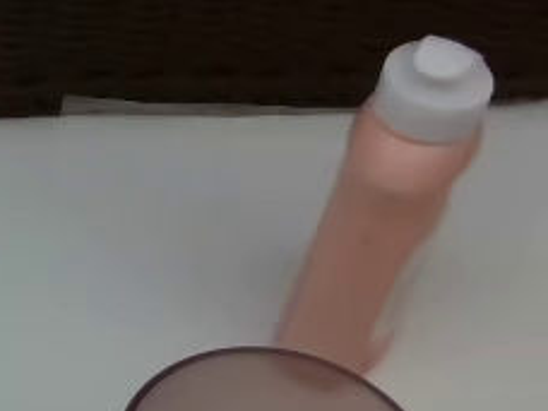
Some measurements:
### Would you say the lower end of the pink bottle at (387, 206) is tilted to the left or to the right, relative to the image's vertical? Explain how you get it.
Ends: lower (322, 360); upper (455, 43)
Result: To the left

